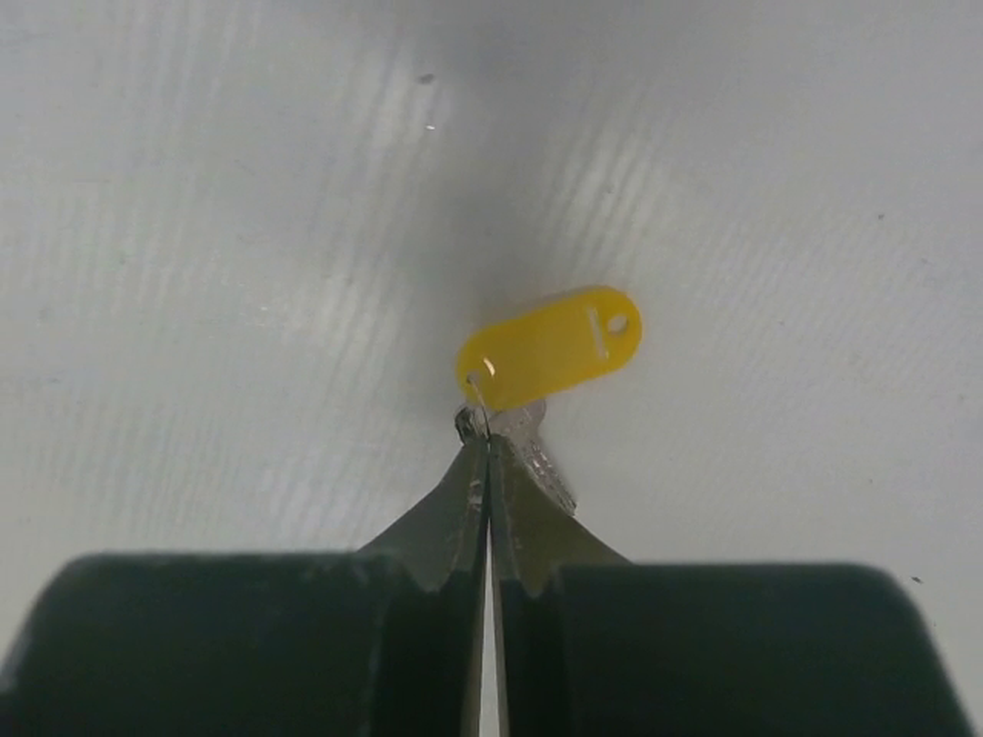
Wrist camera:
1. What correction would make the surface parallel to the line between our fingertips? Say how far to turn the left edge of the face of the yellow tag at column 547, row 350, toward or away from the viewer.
turn it away from the viewer by 1 deg
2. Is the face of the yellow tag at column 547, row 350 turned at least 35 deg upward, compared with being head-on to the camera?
no
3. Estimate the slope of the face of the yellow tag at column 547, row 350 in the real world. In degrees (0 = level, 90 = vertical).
6 deg
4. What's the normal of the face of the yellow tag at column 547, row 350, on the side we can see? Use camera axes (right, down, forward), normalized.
(0.01, 0.33, -0.94)
